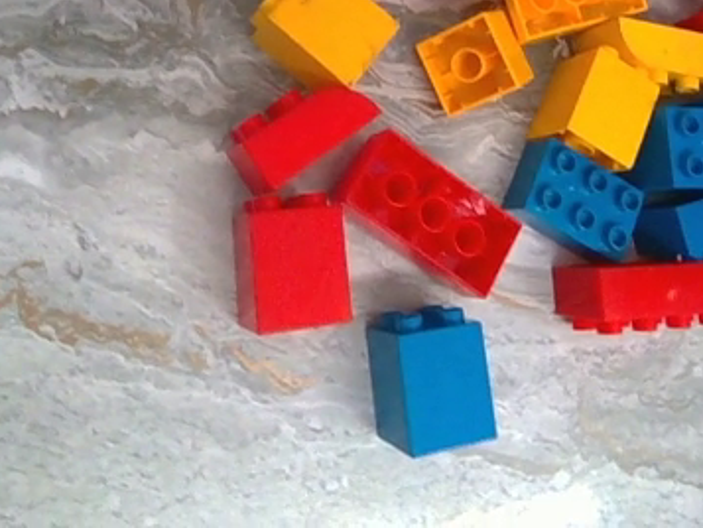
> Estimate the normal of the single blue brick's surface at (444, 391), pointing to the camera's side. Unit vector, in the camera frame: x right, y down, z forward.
x=0.29, y=0.01, z=-0.96
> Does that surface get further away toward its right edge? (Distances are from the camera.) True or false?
true
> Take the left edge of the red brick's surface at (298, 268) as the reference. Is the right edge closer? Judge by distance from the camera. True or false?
false
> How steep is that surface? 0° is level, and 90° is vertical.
2°
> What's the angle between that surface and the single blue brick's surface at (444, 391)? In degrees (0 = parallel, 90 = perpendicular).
1°
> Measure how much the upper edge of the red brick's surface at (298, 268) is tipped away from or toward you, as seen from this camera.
toward by 2°
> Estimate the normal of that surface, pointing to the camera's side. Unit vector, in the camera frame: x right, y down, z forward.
x=0.29, y=0.03, z=-0.96
